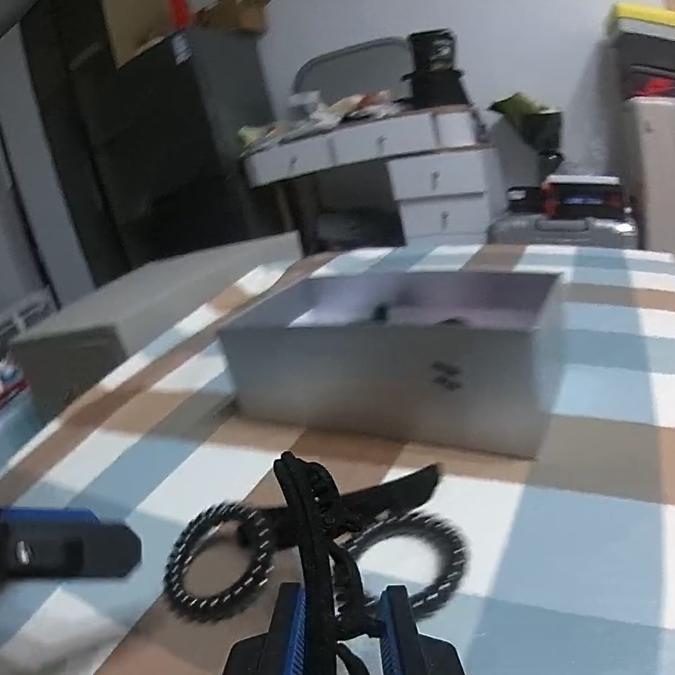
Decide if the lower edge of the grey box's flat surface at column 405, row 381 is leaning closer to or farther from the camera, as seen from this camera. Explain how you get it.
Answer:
Normal (right, down, forward): x=-0.51, y=0.39, z=-0.77
Result: Farther.
